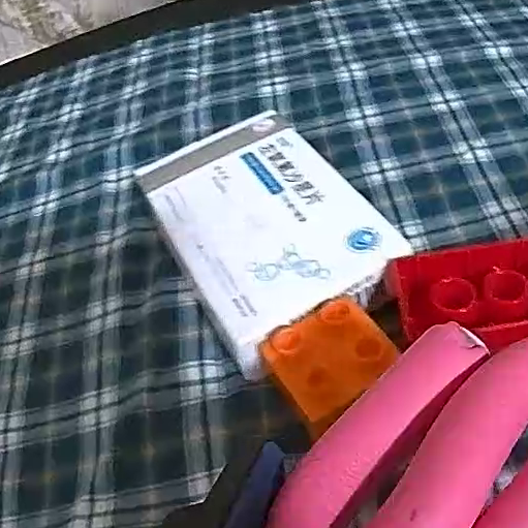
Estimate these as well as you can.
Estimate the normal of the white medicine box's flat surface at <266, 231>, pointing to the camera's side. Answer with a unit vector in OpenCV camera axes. x=-0.20, y=-0.67, z=-0.72
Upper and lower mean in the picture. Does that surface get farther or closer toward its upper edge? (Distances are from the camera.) farther
